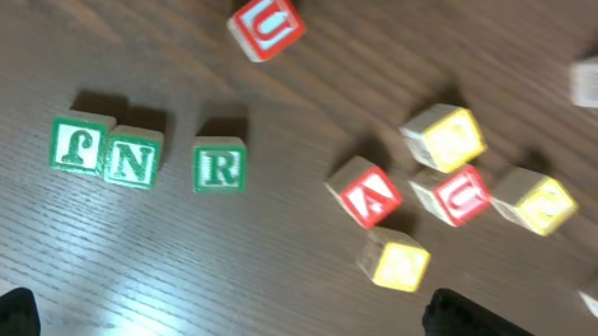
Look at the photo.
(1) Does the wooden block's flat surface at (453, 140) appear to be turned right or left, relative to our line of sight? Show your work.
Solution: Normal (right, down, forward): [0.22, 0.23, -0.95]
Result: Right
